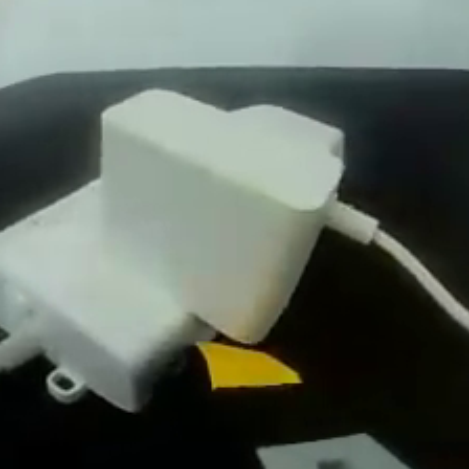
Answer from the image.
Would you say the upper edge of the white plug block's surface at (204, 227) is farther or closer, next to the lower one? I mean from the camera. closer
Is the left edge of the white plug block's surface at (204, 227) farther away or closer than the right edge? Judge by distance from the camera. farther away
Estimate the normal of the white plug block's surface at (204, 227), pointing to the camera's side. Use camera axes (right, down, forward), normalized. [-0.47, 0.47, -0.74]
